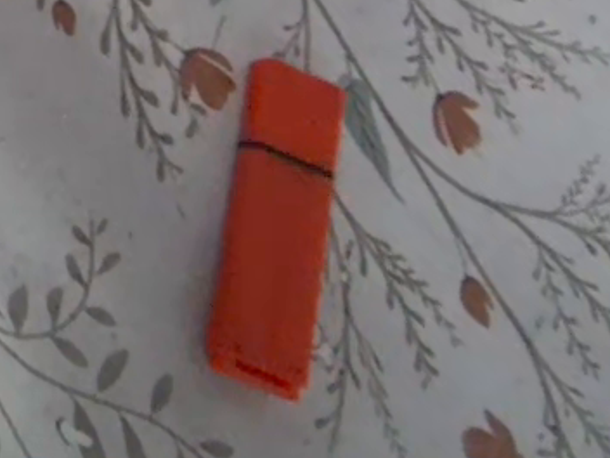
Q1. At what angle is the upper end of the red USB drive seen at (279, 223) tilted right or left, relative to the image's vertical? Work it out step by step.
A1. Ends: upper (302, 68); lower (254, 386)
Result: right by 9°

